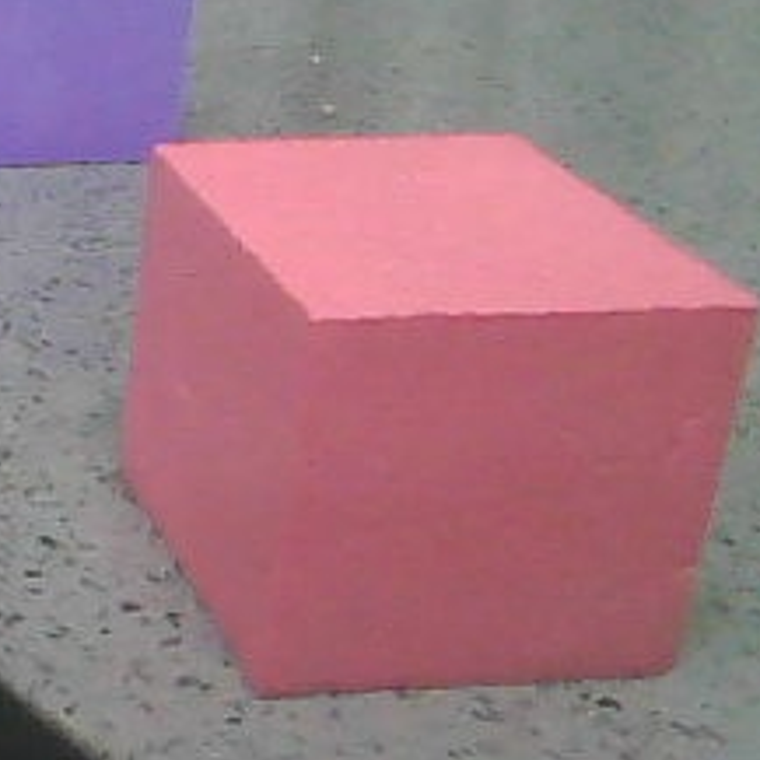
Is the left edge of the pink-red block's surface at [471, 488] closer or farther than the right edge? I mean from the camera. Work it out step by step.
Normal (right, down, forward): x=0.40, y=0.48, z=-0.78
Result: closer

